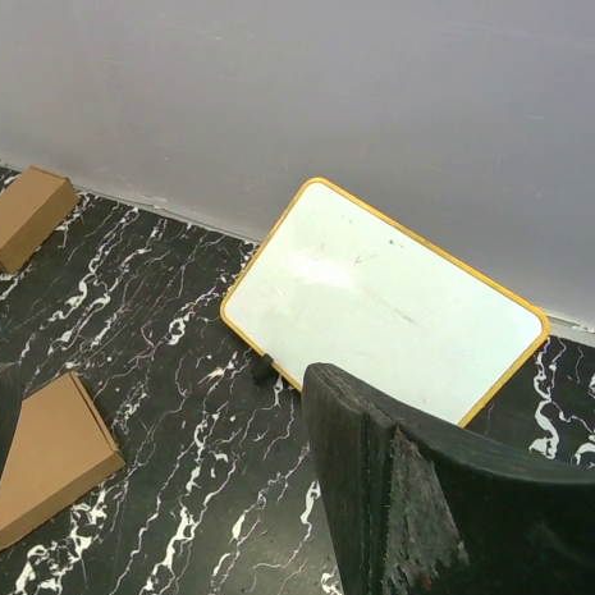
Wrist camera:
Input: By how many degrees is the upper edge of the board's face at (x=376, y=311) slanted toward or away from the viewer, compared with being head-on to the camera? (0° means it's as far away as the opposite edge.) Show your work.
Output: Normal (right, down, forward): x=-0.40, y=-0.12, z=-0.91
Result: 6 deg away
